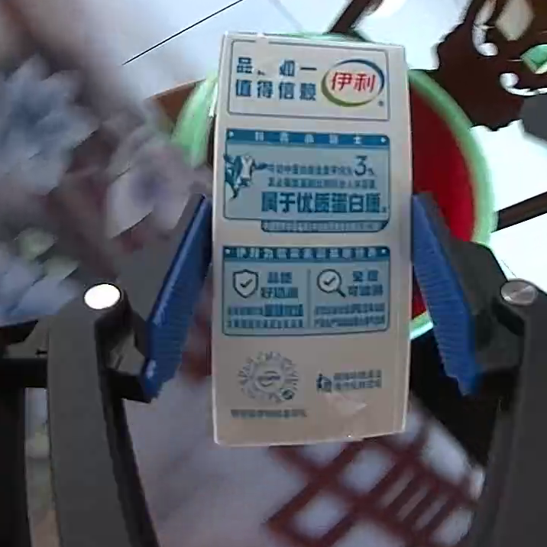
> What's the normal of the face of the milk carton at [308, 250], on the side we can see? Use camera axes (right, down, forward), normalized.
(0.14, 0.14, -0.98)
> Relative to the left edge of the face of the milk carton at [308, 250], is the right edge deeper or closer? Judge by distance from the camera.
deeper
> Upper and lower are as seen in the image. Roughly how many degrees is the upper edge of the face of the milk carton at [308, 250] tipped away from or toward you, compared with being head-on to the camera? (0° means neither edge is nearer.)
toward by 5 deg
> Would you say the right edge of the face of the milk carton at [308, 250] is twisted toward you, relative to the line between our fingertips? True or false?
false
